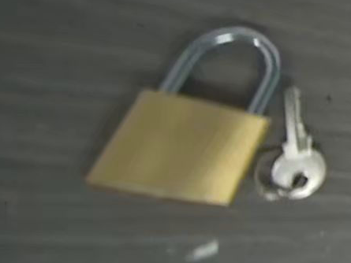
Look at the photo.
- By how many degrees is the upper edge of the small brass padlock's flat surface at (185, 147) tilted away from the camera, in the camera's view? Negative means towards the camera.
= 1
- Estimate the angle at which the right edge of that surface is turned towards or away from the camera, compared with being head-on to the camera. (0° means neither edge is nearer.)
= 1° towards the camera
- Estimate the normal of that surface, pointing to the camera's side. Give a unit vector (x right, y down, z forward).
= x=-0.03, y=-0.04, z=-1.00
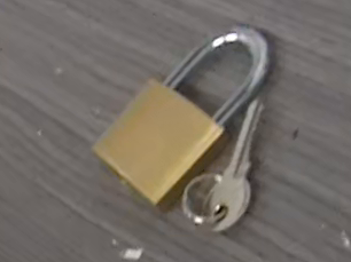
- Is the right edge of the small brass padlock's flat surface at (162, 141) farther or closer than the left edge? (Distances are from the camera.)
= Closer
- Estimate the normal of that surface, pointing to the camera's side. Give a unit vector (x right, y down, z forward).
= x=-0.32, y=-0.53, z=-0.78
